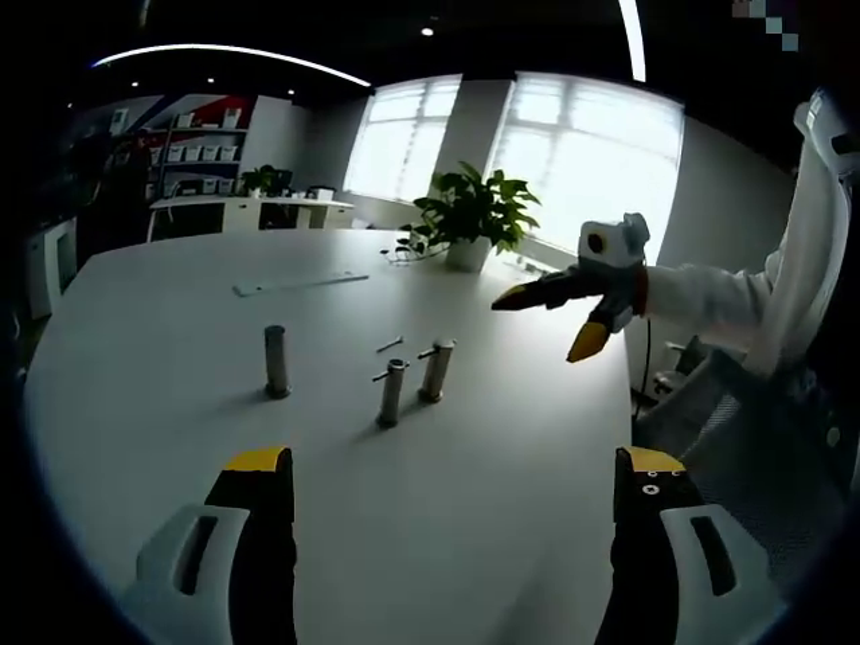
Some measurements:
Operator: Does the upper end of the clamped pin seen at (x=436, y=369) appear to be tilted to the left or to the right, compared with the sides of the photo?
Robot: To the right
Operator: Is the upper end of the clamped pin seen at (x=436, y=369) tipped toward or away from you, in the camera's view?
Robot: Toward me
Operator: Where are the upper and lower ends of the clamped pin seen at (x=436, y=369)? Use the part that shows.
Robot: (x=444, y=337) and (x=428, y=402)
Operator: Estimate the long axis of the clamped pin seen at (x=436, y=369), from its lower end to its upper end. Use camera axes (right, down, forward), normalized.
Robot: (0.20, -0.89, -0.42)
